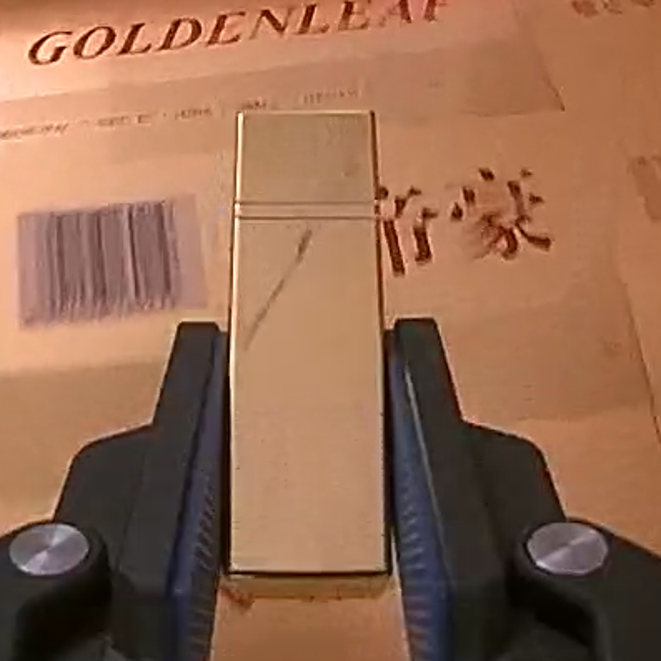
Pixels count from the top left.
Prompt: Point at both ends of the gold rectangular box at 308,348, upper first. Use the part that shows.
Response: 304,110 and 313,585

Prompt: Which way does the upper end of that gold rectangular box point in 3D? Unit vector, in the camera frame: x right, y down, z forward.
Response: [-0.03, -0.95, 0.30]

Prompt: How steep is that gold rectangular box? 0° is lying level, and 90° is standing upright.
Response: 7°

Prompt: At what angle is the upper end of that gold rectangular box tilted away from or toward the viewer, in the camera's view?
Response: 17° away

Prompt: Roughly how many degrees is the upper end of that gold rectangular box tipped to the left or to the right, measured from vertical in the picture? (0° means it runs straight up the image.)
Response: 1° left

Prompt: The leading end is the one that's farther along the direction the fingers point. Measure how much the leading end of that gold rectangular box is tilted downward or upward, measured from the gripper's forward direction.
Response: 44° up

